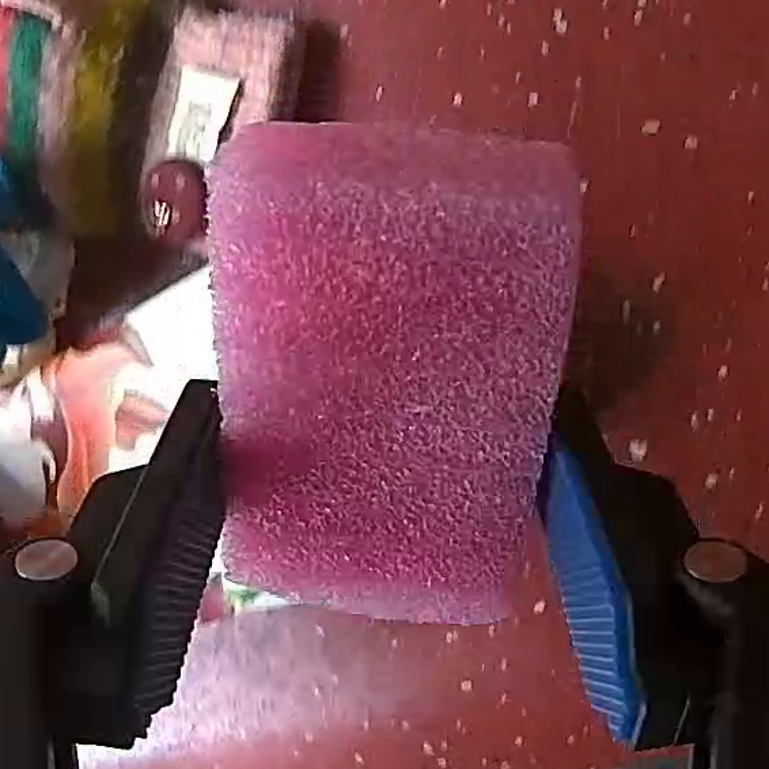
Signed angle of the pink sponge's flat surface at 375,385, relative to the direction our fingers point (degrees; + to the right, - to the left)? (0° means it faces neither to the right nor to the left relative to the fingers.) -9
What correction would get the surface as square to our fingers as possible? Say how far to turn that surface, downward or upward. turn it 1° upward
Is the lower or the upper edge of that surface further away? the lower edge
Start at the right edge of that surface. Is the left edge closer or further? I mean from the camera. further
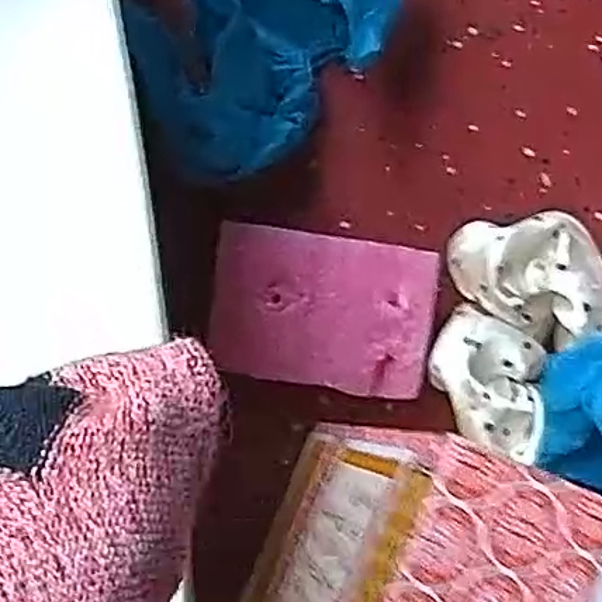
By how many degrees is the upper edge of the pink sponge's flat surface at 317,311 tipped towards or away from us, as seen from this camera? 3° away from us
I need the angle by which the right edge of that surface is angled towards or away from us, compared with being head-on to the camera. 3° away from us
